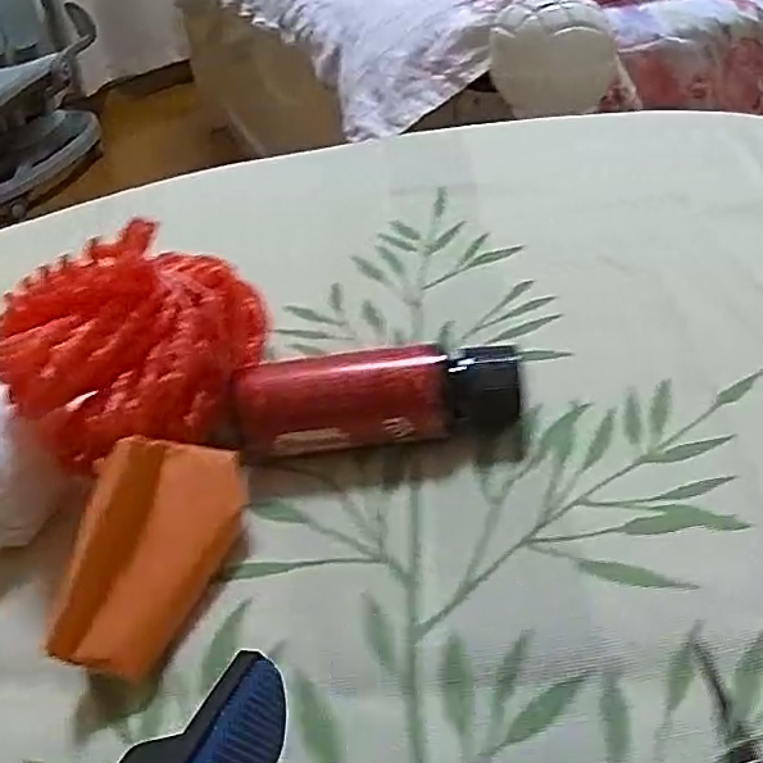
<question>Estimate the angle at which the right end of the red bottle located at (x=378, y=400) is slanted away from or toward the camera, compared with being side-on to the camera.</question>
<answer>4° toward</answer>
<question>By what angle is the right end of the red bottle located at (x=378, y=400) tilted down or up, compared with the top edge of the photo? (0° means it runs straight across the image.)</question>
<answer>6° up</answer>
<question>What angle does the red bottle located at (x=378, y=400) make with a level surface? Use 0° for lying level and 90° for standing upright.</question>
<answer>3°</answer>
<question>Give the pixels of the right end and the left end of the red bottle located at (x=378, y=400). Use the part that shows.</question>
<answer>(x=522, y=386) and (x=235, y=417)</answer>
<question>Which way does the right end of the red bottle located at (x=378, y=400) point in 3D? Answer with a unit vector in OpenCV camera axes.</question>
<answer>[0.99, -0.10, -0.06]</answer>
